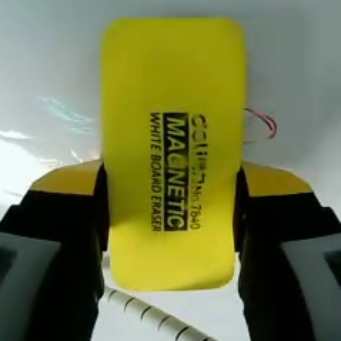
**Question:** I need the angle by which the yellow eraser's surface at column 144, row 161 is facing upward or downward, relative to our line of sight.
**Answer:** Down by 18 deg

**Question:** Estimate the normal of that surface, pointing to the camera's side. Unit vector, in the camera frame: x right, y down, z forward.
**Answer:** [0.01, 0.33, -0.94]

